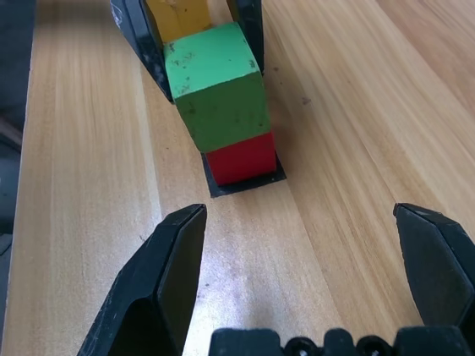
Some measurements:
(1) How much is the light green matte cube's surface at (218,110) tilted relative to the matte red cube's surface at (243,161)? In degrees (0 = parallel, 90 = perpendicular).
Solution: 2 degrees
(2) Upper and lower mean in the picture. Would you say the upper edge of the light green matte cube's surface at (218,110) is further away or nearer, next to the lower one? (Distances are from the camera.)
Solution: nearer
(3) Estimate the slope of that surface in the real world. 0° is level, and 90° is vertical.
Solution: 88 degrees
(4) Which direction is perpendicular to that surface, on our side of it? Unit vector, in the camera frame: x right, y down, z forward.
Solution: [0.23, 0.77, -0.59]
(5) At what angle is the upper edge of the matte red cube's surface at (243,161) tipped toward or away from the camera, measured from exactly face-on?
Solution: toward by 52 degrees
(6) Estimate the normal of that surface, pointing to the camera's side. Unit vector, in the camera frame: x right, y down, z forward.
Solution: [0.22, 0.79, -0.57]
